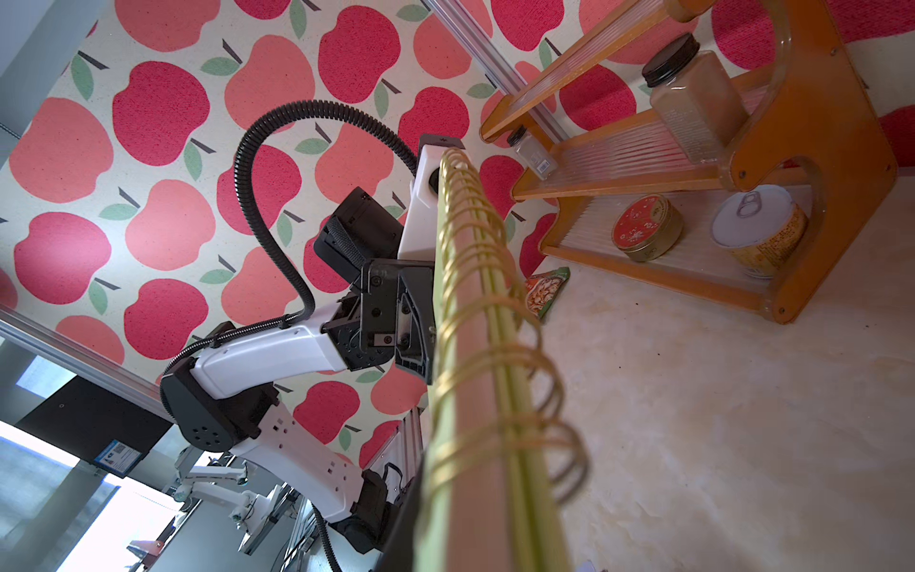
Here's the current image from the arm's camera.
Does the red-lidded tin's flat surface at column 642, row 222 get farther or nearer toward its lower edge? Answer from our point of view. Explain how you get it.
Normal (right, down, forward): x=-0.81, y=-0.49, z=-0.32
Result: Nearer.

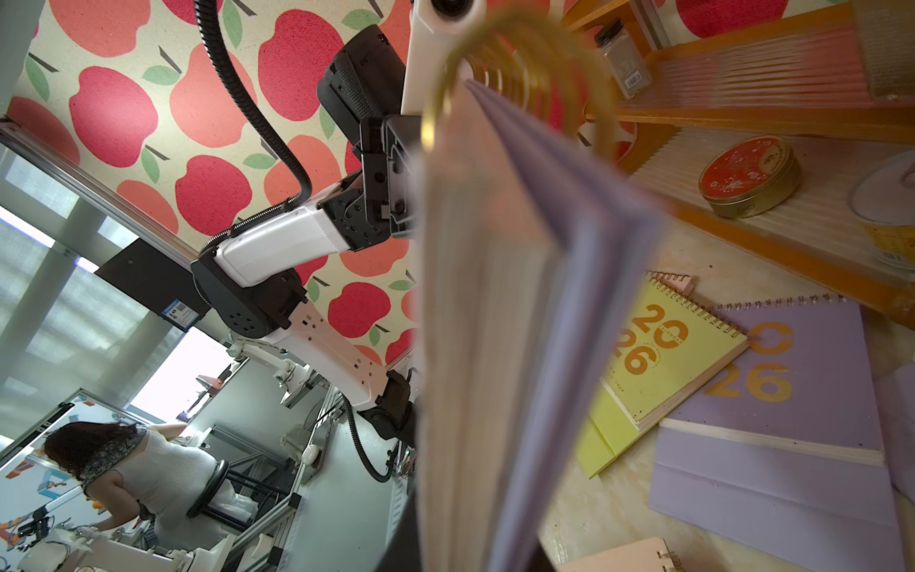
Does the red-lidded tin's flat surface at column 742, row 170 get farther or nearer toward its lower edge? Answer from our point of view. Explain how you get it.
Normal (right, down, forward): x=-0.72, y=-0.57, z=-0.40
Result: Nearer.

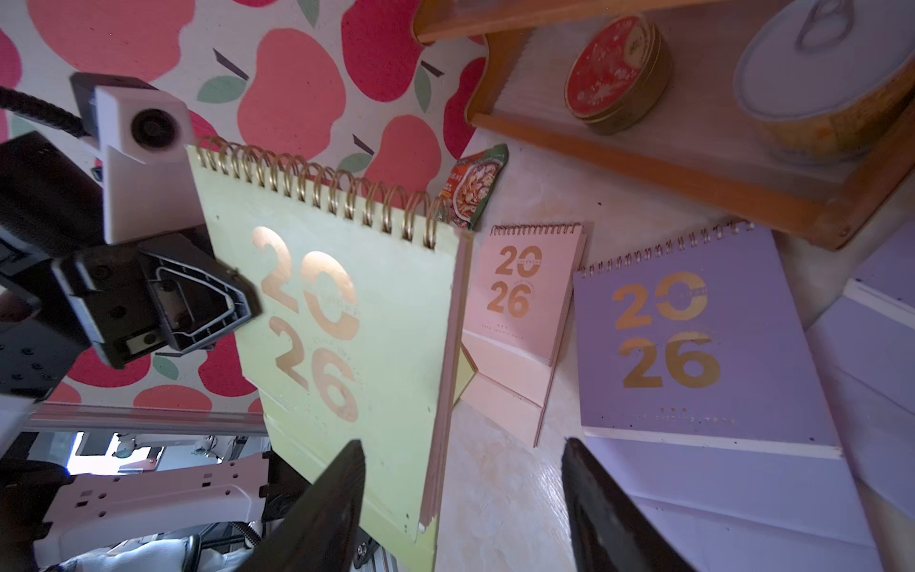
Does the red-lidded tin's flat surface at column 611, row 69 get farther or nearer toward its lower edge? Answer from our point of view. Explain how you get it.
Normal (right, down, forward): x=-0.80, y=-0.17, z=-0.58
Result: Nearer.

